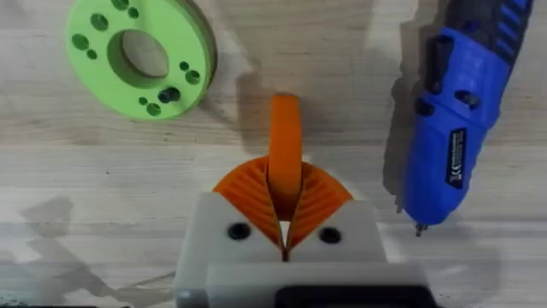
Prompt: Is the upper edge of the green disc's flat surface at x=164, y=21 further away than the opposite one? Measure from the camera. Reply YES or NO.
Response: NO

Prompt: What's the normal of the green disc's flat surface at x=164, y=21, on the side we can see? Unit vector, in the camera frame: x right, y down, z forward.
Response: (-0.01, 0.57, -0.82)

